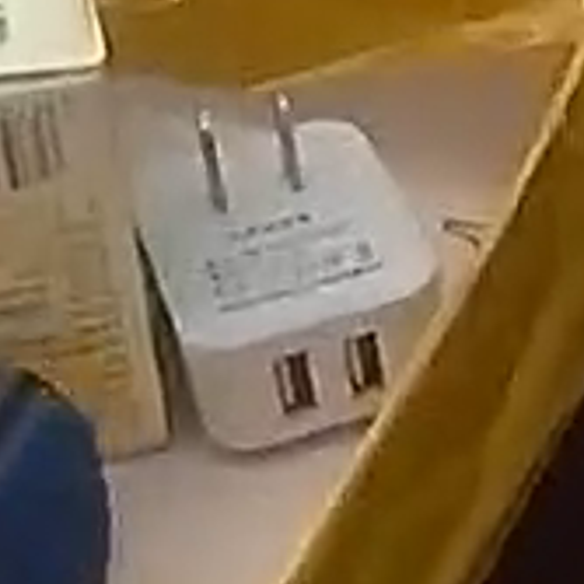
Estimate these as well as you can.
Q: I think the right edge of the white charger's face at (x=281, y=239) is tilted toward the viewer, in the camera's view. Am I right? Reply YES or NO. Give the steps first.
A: Normal (right, down, forward): (-0.13, -0.75, -0.65)
Result: YES
